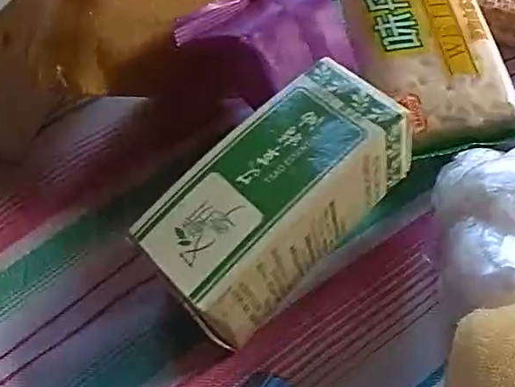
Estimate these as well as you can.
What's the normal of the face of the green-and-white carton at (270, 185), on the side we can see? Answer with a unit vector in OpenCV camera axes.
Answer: [-0.20, -0.50, -0.84]
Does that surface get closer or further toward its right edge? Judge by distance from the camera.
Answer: Closer
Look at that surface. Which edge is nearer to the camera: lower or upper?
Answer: Lower
